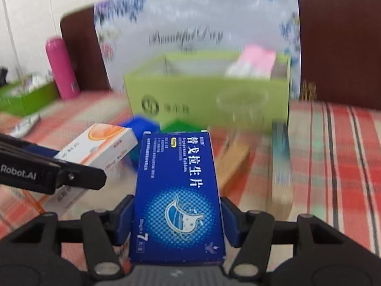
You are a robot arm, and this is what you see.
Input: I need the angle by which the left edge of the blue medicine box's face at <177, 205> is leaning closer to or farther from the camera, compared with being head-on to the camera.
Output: Farther by 5°.
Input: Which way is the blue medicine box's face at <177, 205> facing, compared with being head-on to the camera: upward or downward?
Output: Up.
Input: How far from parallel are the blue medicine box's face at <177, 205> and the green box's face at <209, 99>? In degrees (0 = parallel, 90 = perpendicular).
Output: 85°.
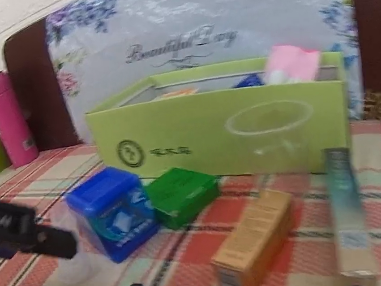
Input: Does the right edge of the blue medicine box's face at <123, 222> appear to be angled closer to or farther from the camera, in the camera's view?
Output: Farther.
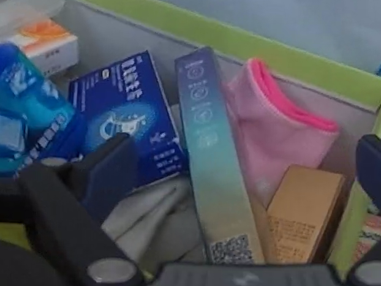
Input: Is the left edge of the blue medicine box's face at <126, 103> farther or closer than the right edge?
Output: Farther.
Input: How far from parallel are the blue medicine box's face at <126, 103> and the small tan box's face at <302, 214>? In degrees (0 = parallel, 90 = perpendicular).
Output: 17°.
